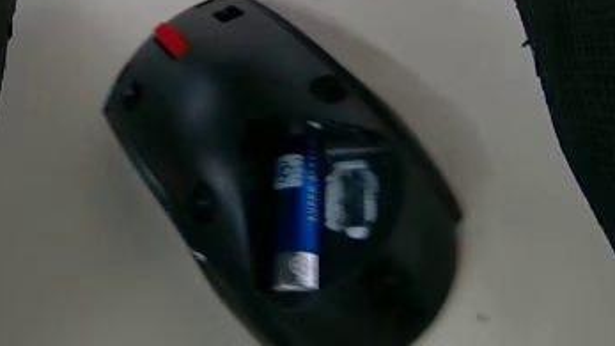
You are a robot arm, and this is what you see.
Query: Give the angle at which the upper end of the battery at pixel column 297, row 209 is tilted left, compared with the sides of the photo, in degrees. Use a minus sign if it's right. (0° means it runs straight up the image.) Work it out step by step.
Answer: Ends: upper column 297, row 131; lower column 297, row 293
Result: 0
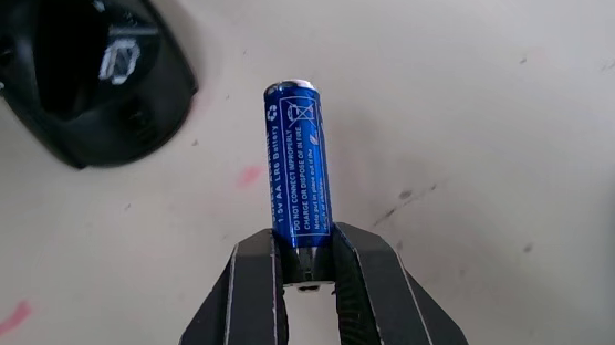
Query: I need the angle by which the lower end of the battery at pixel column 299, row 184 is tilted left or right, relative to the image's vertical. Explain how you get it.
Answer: Ends: lower column 310, row 286; upper column 287, row 80
Result: Right by 6°
